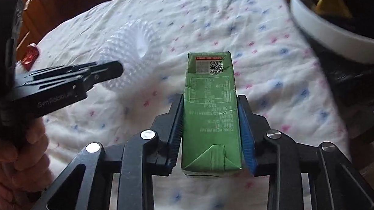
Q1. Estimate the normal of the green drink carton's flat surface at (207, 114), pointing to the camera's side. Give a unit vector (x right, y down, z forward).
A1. [-0.14, -0.43, -0.89]

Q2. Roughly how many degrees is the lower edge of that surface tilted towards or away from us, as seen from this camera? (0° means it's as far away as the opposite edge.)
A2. towards us by 22 degrees

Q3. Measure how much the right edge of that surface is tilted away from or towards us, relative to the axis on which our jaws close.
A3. towards us by 3 degrees

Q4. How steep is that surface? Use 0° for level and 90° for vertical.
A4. 13 degrees

